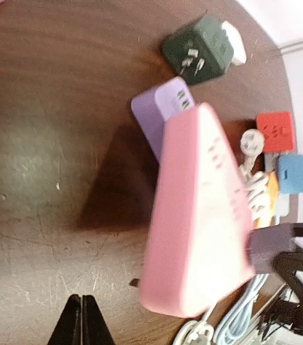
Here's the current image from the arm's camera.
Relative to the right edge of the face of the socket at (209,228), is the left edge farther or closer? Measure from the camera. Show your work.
Normal (right, down, forward): x=0.73, y=-0.23, z=-0.64
Result: Closer
